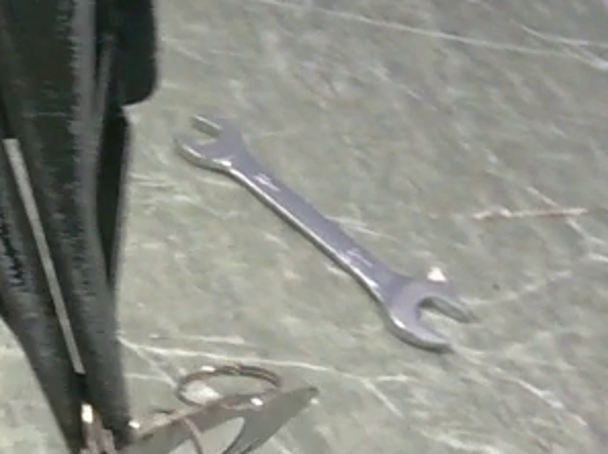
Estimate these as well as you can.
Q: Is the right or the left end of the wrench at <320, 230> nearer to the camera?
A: the right end
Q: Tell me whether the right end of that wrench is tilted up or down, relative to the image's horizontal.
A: down
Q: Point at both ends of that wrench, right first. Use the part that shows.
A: <455, 342> and <190, 123>
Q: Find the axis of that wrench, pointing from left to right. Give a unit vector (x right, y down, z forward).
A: [0.72, 0.61, -0.33]
